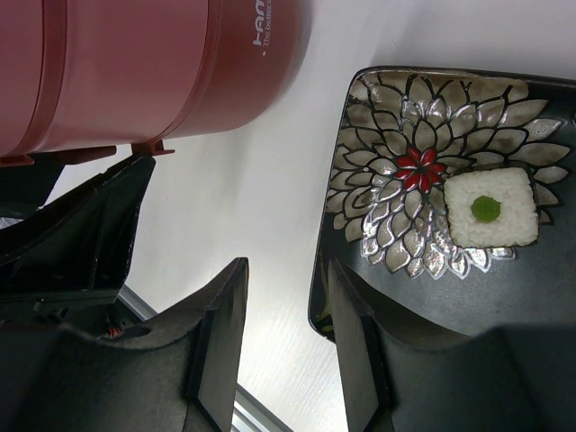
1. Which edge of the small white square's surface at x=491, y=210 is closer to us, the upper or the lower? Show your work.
Normal (right, down, forward): [-0.57, 0.22, -0.79]
Result: Upper
